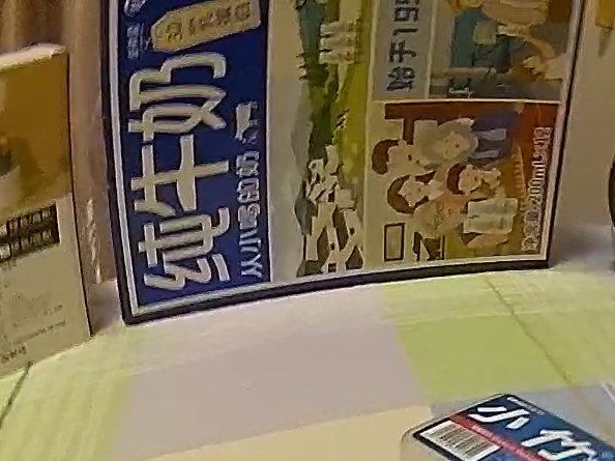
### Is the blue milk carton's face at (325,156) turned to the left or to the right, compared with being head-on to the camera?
to the right

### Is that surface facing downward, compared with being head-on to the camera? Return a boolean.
true

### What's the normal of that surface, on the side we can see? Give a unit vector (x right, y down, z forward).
x=0.15, y=0.25, z=-0.96

